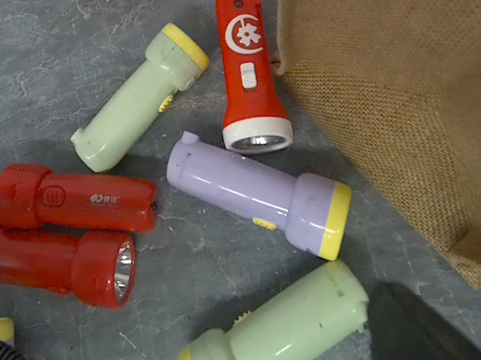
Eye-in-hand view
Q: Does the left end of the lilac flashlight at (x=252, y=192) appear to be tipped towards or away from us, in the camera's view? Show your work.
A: Ends: left (x=170, y=154); right (x=343, y=233)
Axis, right to left (right, down, forward): [-0.91, -0.36, 0.20]
Result: Away from us.
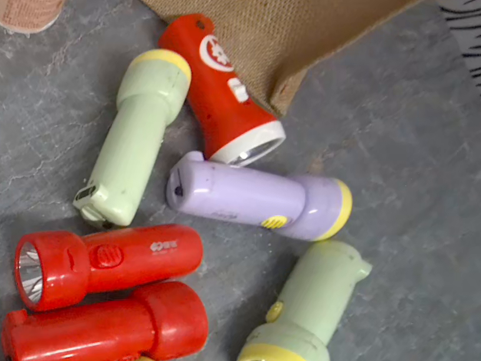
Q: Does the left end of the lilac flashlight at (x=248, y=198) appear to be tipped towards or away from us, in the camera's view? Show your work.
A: Ends: left (x=167, y=181); right (x=348, y=218)
Axis, right to left (right, down, forward): [-0.76, -0.22, -0.61]
Result: Towards us.
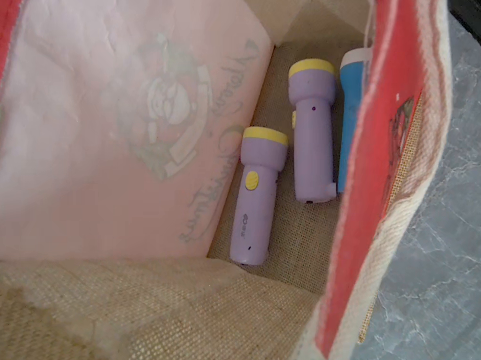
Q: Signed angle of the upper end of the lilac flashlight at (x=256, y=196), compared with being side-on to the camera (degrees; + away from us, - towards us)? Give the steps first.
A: Ends: upper (x=269, y=128); lower (x=243, y=264)
Axis, lower to upper (right, down, forward): [0.20, -0.97, 0.16]
Result: 8
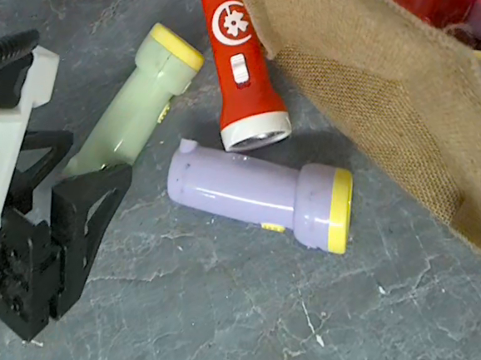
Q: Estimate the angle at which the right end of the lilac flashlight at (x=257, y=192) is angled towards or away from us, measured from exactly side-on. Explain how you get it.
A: Ends: right (x=349, y=216); left (x=169, y=169)
Axis, left to right (right, down, forward): [0.95, 0.20, -0.25]
Result: 13 degrees towards us.
